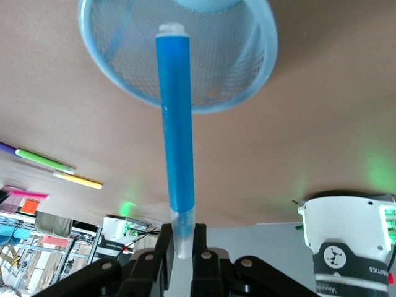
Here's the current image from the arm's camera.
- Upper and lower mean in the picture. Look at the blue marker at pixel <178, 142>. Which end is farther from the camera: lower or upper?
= lower
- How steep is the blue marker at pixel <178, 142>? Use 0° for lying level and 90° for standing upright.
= 35°
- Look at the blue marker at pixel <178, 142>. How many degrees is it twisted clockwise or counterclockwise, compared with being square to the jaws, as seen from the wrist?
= 1° CCW
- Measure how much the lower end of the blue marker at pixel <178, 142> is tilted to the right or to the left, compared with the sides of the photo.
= 4° right
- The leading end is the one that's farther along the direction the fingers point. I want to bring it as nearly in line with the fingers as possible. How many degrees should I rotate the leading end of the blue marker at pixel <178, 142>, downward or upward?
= turn it 70° up
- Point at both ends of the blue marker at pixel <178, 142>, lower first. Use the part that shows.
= <185, 258> and <170, 22>
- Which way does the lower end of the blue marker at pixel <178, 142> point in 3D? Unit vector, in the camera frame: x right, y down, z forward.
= (0.02, 0.90, 0.44)
